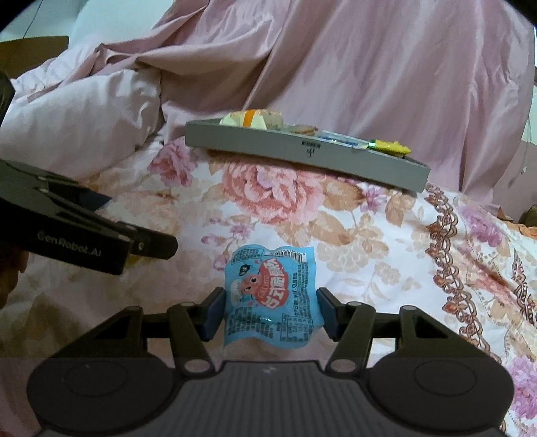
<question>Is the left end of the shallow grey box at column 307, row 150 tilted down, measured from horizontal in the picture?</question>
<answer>no</answer>
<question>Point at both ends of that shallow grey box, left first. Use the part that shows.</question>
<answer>column 184, row 133 and column 426, row 183</answer>
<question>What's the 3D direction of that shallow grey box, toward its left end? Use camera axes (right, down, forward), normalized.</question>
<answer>x=-0.97, y=-0.22, z=0.14</answer>
